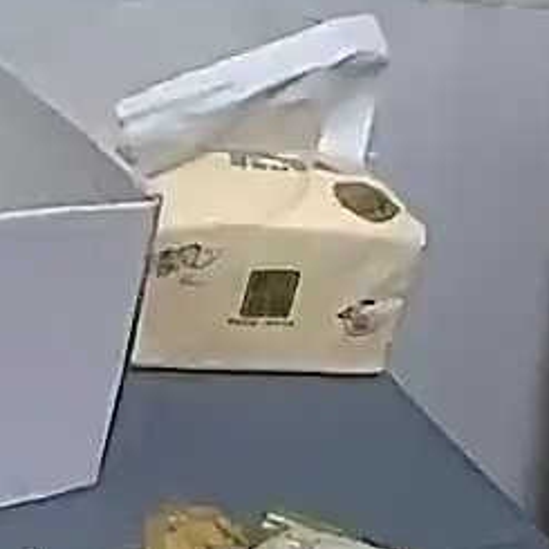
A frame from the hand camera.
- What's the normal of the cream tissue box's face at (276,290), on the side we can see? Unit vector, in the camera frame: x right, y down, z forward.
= [0.32, 0.50, -0.80]
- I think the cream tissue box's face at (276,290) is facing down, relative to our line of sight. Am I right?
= yes
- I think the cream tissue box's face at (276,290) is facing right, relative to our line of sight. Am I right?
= yes
